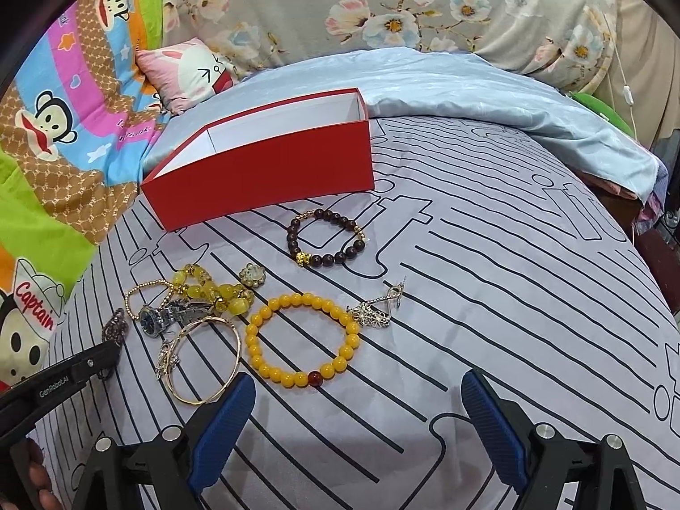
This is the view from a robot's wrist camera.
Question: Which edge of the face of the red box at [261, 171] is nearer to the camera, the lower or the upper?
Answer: Upper

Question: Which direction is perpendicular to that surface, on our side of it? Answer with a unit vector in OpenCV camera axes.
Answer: (0.01, 0.71, -0.71)

